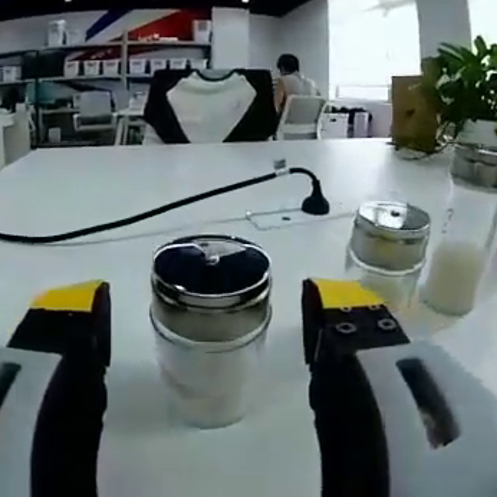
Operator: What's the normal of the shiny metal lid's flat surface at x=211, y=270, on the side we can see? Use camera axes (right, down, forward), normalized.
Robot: [0.04, -0.84, -0.53]
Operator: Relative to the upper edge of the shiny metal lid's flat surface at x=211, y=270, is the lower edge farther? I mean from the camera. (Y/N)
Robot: N
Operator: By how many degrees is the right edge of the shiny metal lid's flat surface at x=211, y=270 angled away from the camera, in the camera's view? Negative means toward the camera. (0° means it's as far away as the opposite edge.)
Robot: 0
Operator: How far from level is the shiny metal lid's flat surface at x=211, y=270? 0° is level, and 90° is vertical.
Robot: 3 degrees
